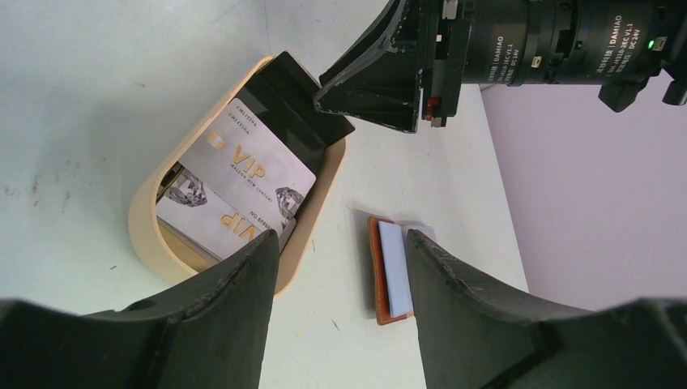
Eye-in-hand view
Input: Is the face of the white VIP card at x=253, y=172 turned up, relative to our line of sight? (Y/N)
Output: Y
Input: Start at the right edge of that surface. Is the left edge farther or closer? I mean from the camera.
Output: closer
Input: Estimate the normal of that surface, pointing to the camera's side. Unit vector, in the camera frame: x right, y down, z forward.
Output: (0.68, -0.15, -0.72)
